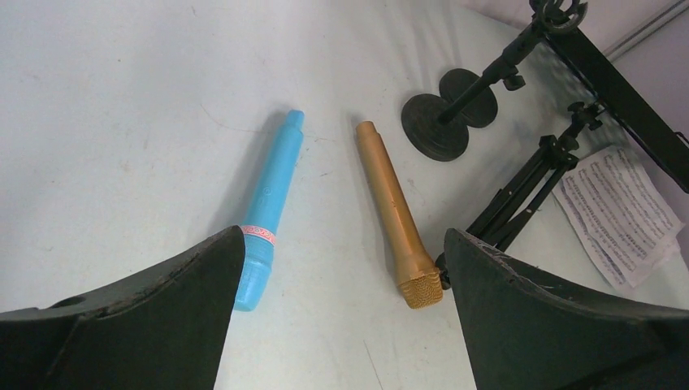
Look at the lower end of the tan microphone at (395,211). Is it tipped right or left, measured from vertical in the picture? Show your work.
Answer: Ends: lower (427,305); upper (363,121)
Result: Right
